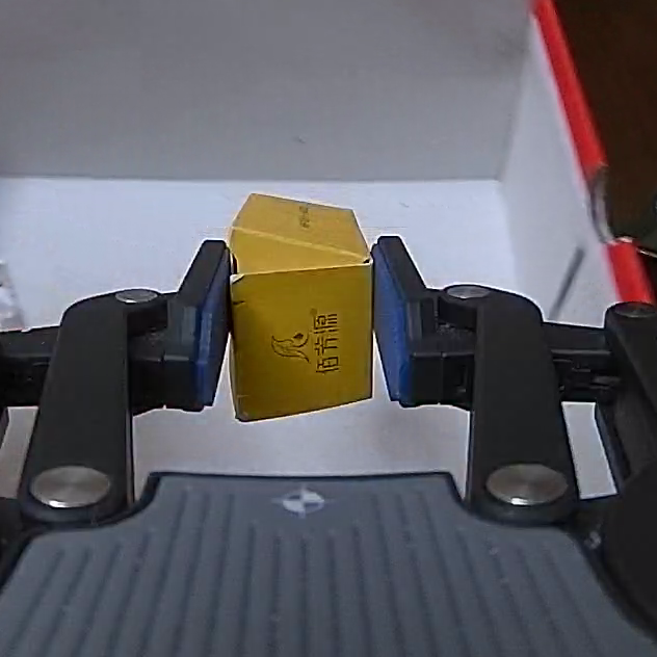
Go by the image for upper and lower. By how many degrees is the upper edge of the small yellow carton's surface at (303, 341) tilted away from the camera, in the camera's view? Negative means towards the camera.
-26
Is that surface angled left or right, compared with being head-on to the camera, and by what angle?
right by 14°
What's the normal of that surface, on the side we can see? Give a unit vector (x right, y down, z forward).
[0.25, 0.41, -0.88]
